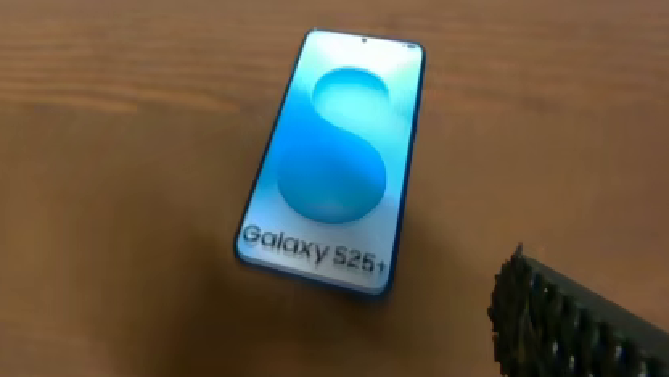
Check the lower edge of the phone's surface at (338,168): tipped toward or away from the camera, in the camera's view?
toward the camera
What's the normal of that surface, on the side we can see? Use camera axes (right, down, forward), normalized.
x=0.03, y=-0.49, z=-0.87
